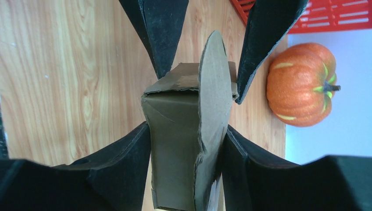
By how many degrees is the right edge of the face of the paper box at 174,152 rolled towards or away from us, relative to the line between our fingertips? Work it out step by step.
Normal (right, down, forward): x=-0.28, y=0.40, z=-0.88
Line between the fingertips: x=1.00, y=-0.01, z=-0.01
Result: towards by 16 deg
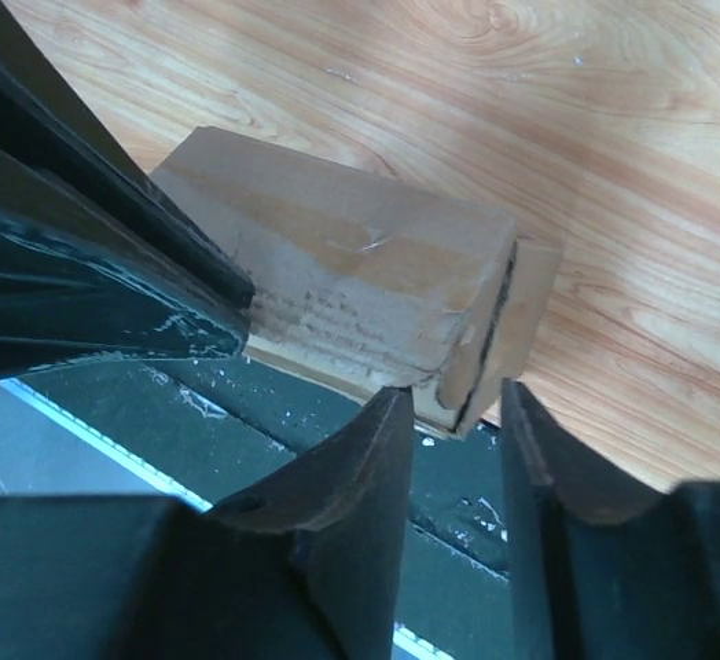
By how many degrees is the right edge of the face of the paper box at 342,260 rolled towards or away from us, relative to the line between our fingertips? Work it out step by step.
Normal (right, down, forward): x=-0.20, y=-0.48, z=-0.86
Line between the fingertips: x=0.98, y=-0.01, z=-0.18
Result: towards by 3 deg
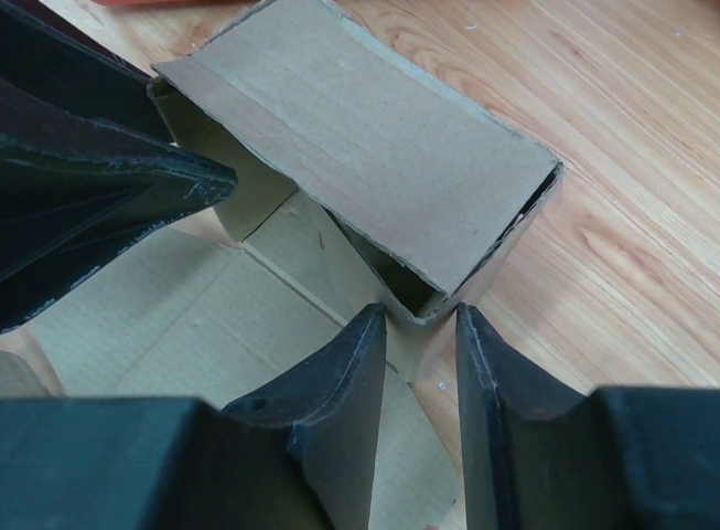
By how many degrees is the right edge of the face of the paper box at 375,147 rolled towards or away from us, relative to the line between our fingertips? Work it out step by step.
Normal (right, down, forward): x=0.03, y=-0.43, z=-0.90
Line between the fingertips: x=0.99, y=-0.01, z=-0.14
Result: away by 9 deg
